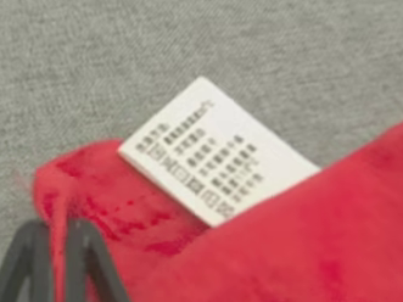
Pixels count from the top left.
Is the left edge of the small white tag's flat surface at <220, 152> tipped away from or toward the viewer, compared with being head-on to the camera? Toward
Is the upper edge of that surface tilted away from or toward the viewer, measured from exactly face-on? Away
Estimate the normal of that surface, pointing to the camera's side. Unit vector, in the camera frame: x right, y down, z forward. (0.21, -0.55, -0.81)
